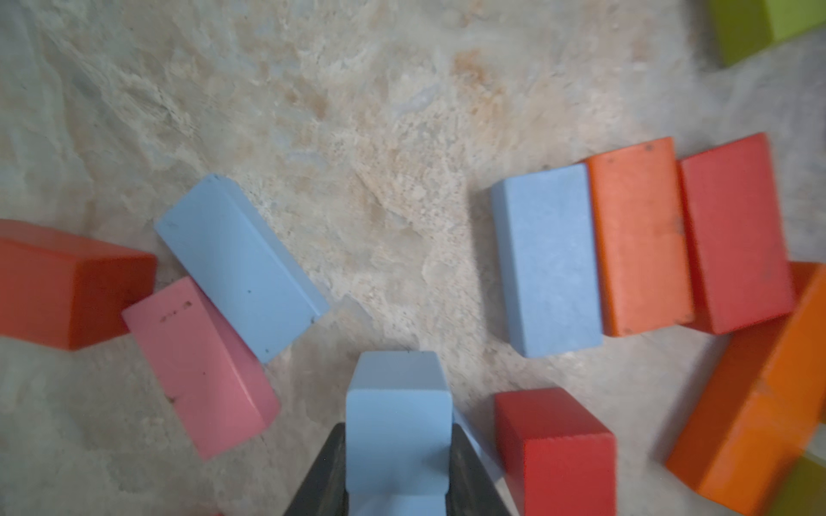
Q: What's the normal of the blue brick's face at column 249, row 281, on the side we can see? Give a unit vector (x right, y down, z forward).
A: (0.06, 0.09, -0.99)
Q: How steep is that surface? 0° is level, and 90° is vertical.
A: 2 deg.
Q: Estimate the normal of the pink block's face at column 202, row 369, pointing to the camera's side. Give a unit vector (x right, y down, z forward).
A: (0.06, 0.07, -1.00)
